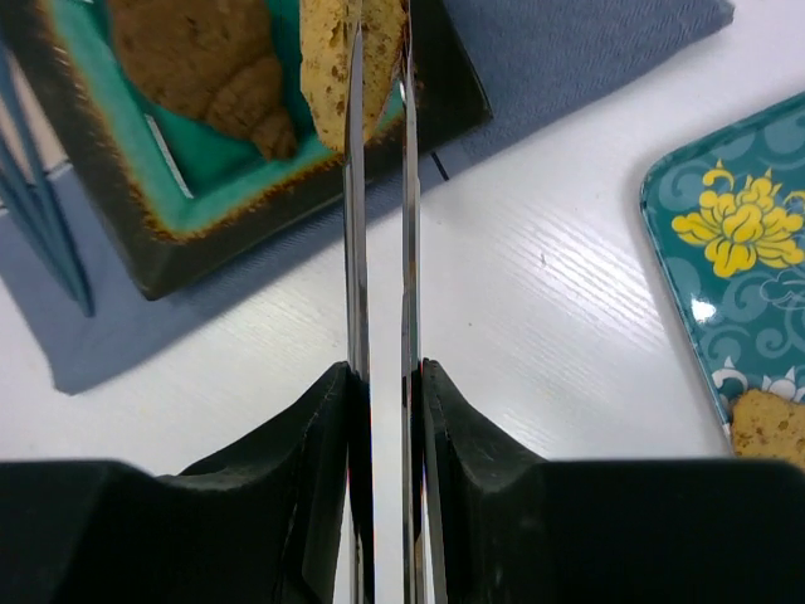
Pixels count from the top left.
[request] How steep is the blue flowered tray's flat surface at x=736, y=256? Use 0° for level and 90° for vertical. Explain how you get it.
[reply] Normal (right, down, forward): (-0.15, 0.13, -0.98)
Up: (-0.12, 0.16, -0.98)
Result: 2 degrees
